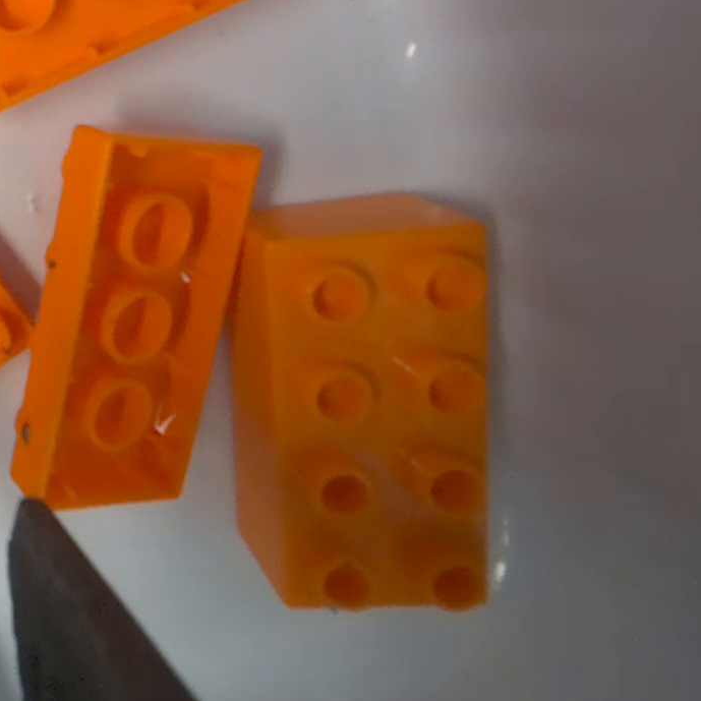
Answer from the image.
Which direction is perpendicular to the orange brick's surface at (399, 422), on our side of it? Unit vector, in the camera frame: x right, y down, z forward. [0.47, 0.32, -0.82]
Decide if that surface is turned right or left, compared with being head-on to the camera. Right
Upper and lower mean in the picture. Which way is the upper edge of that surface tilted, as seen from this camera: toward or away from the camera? Toward
